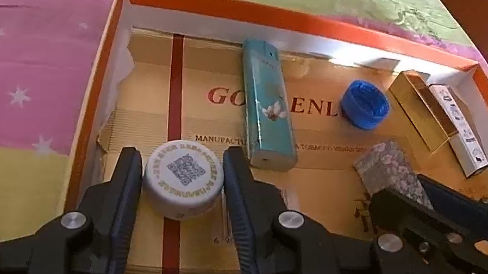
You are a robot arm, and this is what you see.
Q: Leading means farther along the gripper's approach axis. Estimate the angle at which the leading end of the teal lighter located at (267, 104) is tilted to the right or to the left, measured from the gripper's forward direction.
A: 7 degrees right
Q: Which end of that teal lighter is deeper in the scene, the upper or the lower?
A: upper
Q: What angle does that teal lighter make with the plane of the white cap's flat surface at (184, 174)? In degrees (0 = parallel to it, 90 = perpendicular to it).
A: 4 degrees
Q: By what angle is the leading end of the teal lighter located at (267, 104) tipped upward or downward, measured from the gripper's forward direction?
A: 28 degrees up
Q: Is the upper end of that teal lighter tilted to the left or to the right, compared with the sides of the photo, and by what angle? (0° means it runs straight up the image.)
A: 5 degrees left
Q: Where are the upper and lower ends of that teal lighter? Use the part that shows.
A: (260, 38) and (271, 171)
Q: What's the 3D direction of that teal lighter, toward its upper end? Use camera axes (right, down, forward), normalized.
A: (-0.01, -0.81, 0.59)
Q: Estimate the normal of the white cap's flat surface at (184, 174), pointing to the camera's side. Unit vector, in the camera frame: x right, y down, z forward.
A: (0.29, -0.50, -0.81)
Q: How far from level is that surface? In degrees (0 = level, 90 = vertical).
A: 2 degrees
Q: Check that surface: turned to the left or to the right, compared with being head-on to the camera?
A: right
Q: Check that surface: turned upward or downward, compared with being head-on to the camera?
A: up
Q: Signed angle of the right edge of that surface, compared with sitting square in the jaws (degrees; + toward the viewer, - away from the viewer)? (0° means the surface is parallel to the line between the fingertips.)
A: -8
